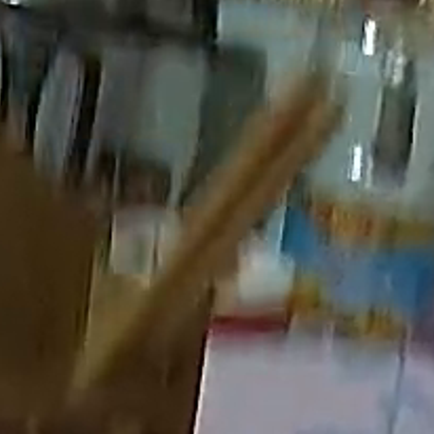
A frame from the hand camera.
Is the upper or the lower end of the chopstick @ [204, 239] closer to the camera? Upper
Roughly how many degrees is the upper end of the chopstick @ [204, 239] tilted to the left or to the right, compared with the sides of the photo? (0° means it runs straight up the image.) 39 degrees right
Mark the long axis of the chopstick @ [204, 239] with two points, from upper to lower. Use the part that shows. [329, 85] and [77, 395]
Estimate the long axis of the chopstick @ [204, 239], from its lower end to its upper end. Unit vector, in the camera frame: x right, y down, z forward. x=0.60, y=-0.74, z=-0.31
